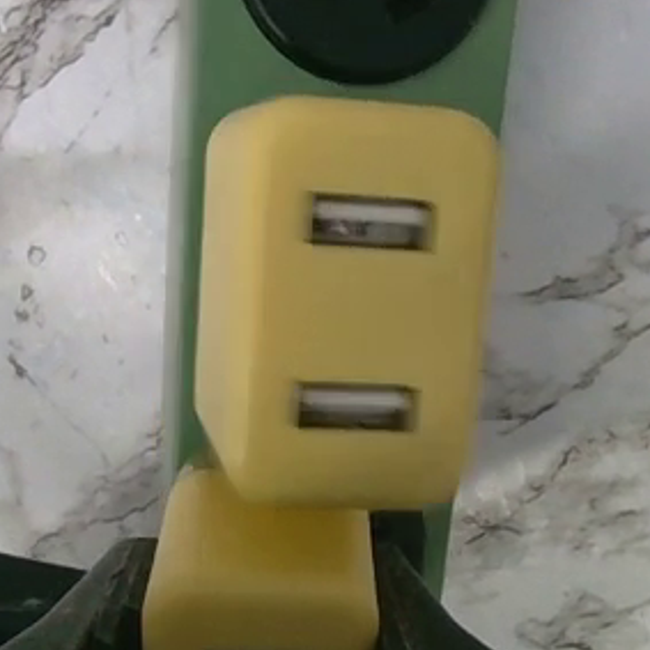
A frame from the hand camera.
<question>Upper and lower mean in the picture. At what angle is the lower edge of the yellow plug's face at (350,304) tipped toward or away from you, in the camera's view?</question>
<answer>6 degrees away</answer>
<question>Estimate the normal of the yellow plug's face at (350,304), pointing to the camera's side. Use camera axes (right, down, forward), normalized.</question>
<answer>(-0.01, 0.13, -0.99)</answer>
